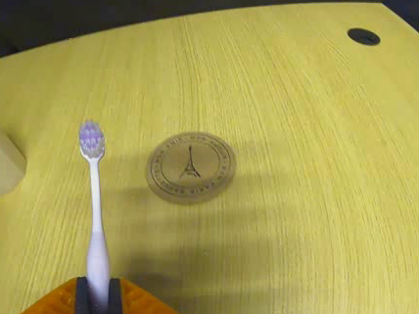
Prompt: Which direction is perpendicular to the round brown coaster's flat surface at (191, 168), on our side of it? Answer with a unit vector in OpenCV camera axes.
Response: x=-0.07, y=-0.58, z=-0.81

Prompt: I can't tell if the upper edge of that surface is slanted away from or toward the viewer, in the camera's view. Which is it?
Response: Away from the viewer.

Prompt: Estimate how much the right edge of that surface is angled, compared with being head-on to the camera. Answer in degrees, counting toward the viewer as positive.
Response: 8

